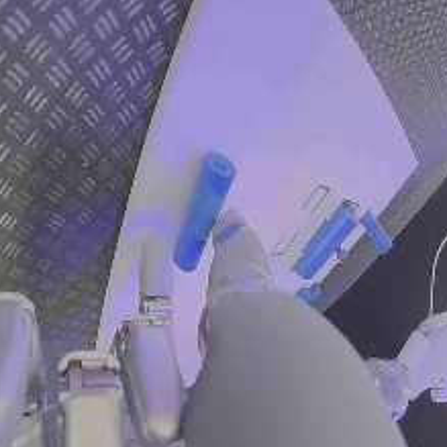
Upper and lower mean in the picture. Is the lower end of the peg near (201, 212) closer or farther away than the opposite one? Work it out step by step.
Ends: lower (179, 268); upper (223, 156)
Axis, upper to lower (right, down, forward): [-0.42, 0.73, 0.54]
Result: farther away
